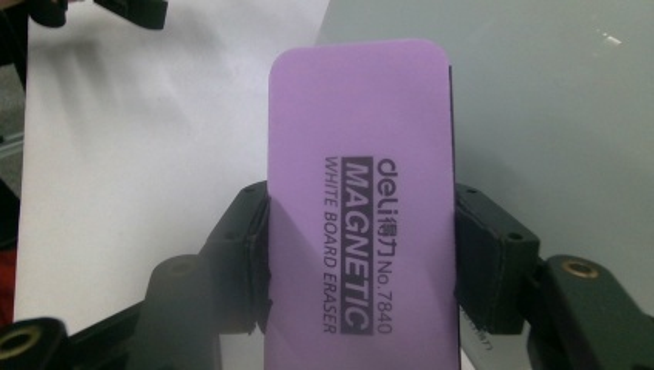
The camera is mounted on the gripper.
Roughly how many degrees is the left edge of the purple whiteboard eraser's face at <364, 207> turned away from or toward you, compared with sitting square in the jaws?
9 degrees away
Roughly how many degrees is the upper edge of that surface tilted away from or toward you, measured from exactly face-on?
3 degrees away
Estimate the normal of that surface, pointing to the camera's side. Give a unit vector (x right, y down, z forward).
x=-0.15, y=-0.11, z=-0.98
